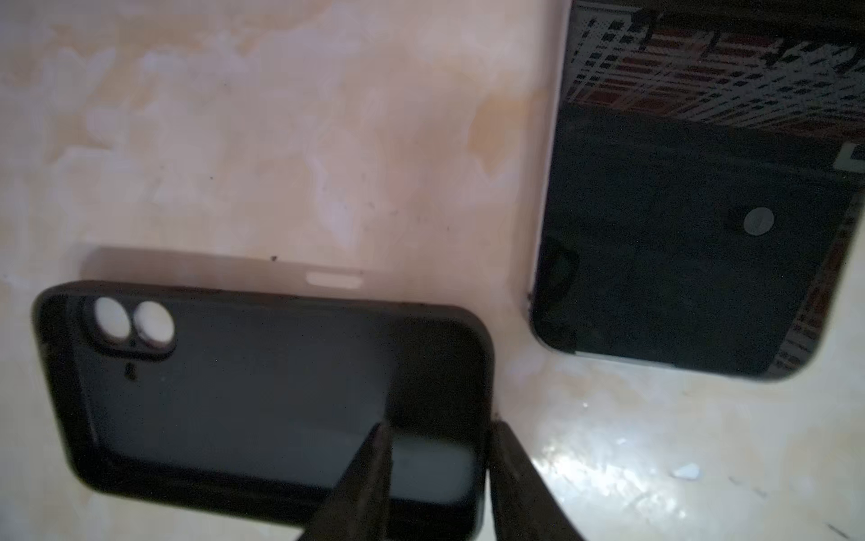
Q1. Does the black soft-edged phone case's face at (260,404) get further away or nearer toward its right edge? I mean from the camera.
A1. nearer

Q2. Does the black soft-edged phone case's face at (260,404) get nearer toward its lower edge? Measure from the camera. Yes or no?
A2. no

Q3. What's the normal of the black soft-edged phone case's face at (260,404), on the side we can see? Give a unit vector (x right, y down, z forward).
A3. (-0.14, 0.20, -0.97)

